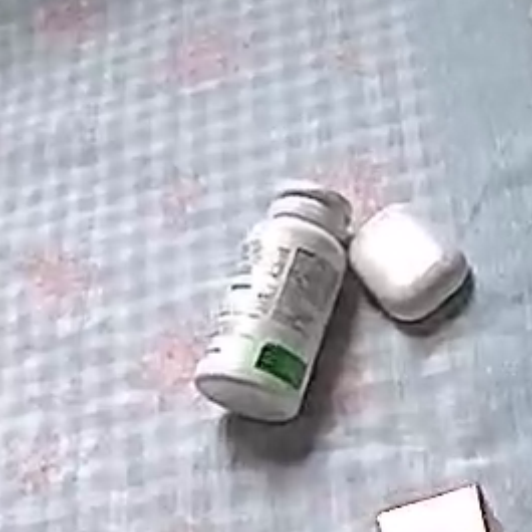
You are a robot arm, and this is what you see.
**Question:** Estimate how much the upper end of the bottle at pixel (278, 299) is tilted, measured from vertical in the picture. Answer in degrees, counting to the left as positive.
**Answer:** -20

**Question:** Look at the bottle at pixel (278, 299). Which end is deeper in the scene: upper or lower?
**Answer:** the upper end

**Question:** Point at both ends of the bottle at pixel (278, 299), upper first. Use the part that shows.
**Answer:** (321, 184) and (236, 415)

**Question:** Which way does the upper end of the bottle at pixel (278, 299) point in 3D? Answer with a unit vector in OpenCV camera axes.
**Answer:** [0.32, -0.85, 0.41]

